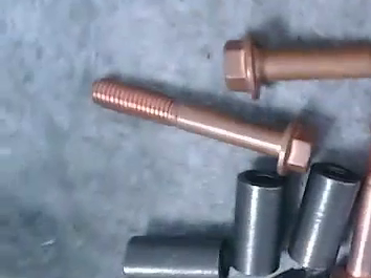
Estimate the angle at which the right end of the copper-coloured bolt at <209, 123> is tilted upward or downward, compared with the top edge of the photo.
16° downward
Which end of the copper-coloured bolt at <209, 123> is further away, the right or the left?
the left end
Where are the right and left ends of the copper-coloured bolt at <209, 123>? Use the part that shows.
<311, 153> and <91, 89>
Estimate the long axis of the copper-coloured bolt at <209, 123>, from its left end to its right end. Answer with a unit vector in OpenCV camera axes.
(0.90, 0.25, -0.36)
